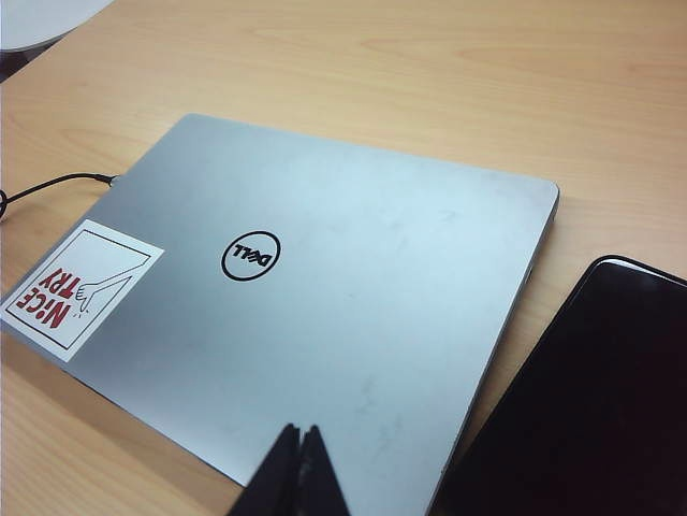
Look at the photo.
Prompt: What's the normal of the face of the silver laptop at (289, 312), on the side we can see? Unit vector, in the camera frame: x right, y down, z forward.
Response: [-0.23, -0.59, -0.77]

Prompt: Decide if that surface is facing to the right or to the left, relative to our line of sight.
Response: left

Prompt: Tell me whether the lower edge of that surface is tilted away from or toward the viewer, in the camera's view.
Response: toward

